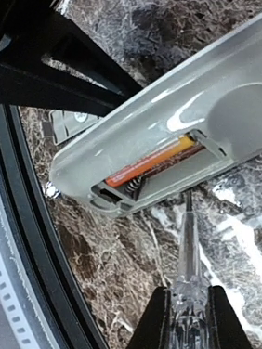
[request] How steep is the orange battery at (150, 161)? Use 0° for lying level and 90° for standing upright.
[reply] 1 deg
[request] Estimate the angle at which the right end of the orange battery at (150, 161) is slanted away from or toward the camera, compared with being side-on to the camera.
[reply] 34 deg toward the camera
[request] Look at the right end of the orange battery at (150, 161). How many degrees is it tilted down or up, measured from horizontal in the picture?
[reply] 29 deg up
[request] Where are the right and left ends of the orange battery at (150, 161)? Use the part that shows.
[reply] (193, 138) and (107, 185)
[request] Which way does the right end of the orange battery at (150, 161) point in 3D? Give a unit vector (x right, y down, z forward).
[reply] x=0.70, y=-0.38, z=-0.60
